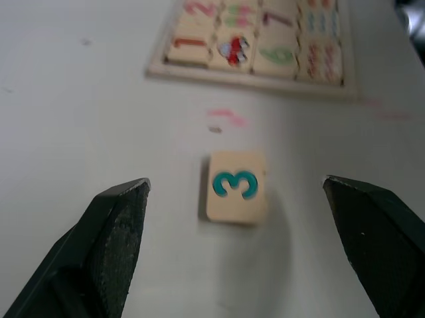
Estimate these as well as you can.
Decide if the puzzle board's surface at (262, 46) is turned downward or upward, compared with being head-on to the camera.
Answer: up
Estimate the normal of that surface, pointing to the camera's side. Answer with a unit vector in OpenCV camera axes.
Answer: x=0.01, y=-0.46, z=-0.89
